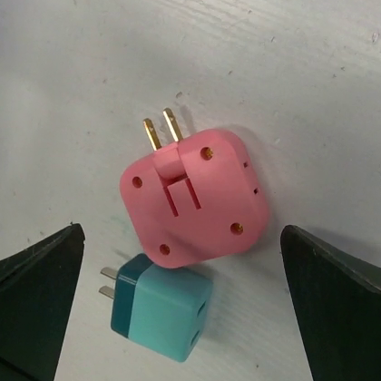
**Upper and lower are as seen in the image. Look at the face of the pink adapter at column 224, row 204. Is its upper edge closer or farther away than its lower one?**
Closer.

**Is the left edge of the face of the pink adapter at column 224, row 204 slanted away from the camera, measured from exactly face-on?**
Yes.

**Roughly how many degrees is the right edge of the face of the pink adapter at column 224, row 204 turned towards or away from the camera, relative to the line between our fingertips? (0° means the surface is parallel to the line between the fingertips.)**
25° towards.

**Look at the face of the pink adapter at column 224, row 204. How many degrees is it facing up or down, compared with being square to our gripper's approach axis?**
36° up.

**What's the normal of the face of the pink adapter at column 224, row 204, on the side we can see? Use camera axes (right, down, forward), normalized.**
(-0.41, 0.21, -0.89)

